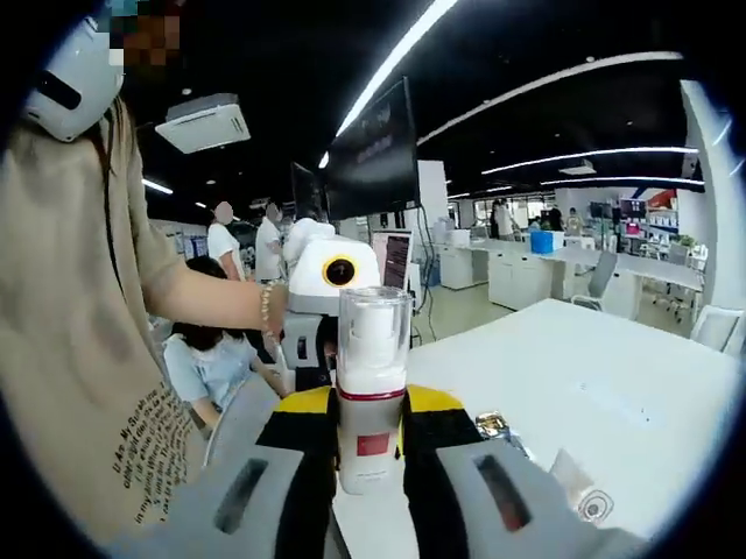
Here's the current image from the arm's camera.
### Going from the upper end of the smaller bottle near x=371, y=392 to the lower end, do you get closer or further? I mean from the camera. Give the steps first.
Ends: lower x=363, y=495; upper x=377, y=287
Axis, upper to lower (right, down, forward): (-0.05, 1.00, 0.08)
Result: further

